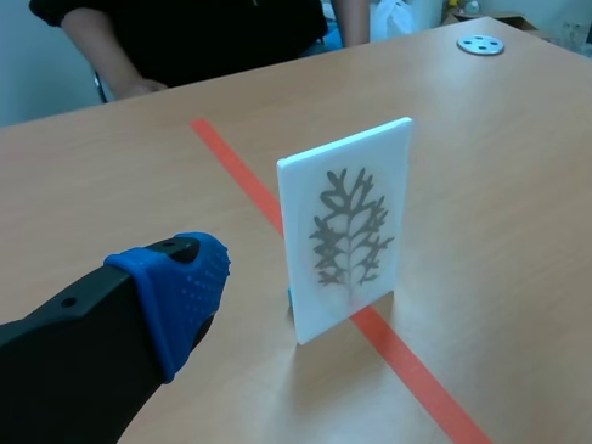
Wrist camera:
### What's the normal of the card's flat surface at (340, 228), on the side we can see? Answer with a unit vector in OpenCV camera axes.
[0.49, 0.52, -0.70]

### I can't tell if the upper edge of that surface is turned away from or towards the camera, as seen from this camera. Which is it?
Towards

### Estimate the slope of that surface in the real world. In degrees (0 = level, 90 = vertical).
88°

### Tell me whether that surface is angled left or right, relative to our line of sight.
Right

